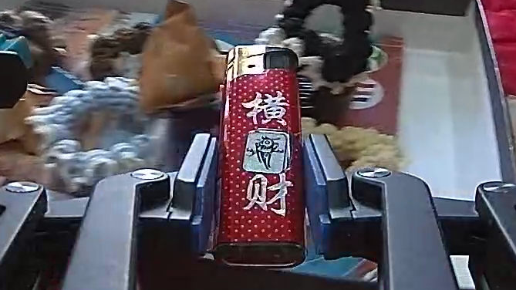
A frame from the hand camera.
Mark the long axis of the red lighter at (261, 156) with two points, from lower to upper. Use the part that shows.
(259, 266) and (263, 45)
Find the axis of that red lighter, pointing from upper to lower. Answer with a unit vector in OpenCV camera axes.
(-0.02, 0.74, -0.67)
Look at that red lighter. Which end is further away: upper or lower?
Upper.
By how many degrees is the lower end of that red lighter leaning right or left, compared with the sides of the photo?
1 deg left.
